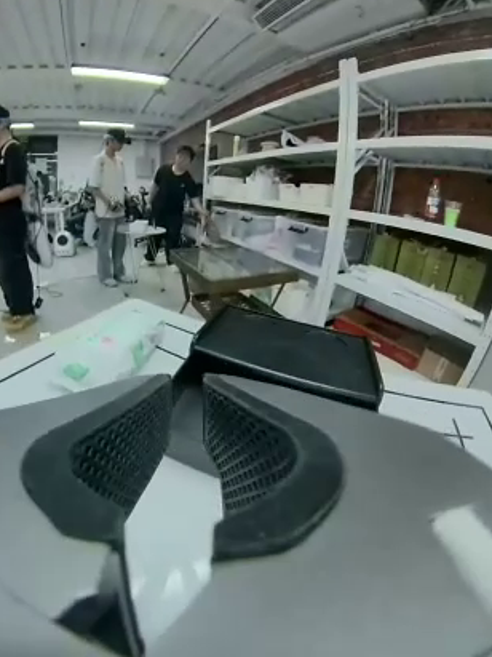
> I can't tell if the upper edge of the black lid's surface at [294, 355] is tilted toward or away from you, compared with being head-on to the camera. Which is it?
away from me
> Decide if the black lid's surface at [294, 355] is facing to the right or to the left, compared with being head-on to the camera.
to the right
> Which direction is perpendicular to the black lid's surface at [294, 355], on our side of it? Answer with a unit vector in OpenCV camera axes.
x=0.15, y=-0.82, z=-0.55
